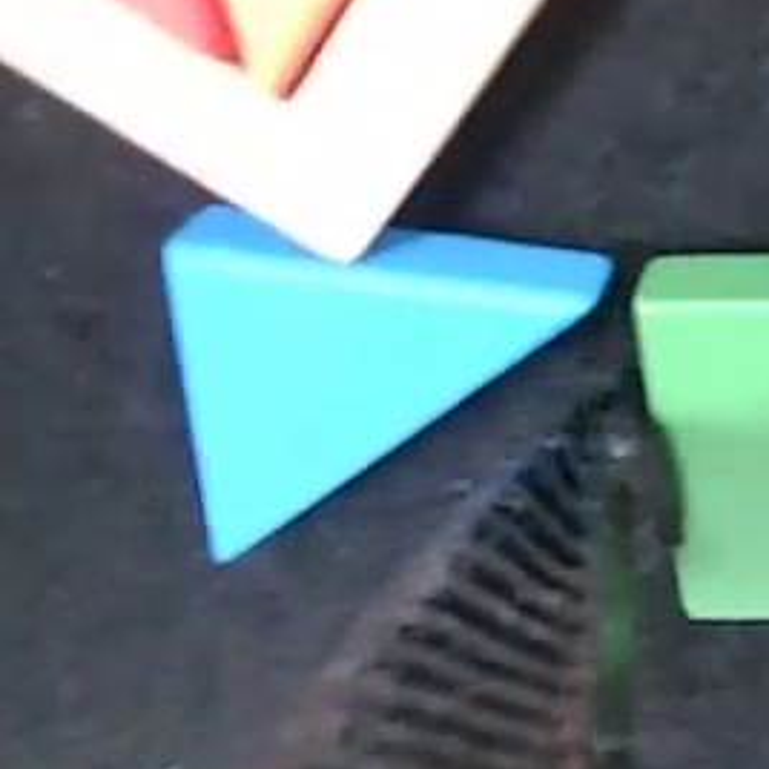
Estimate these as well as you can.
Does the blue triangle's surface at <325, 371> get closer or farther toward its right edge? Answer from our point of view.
Closer

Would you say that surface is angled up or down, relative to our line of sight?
Down

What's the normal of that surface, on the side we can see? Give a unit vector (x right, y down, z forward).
x=-0.33, y=0.57, z=-0.75

